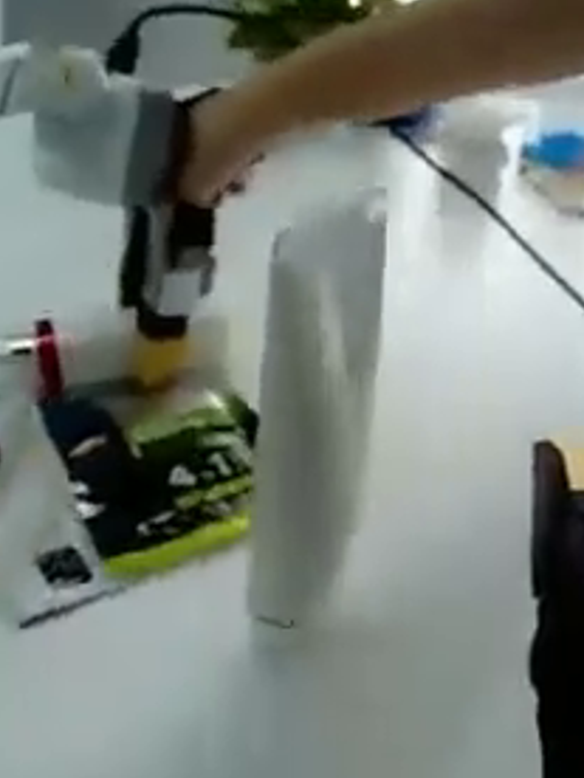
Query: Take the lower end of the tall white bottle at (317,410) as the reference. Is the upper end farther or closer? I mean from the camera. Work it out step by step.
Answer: Ends: upper (332,190); lower (290,627)
Axis, lower to upper (right, down, forward): (0.05, -0.84, -0.53)
Result: Closer.
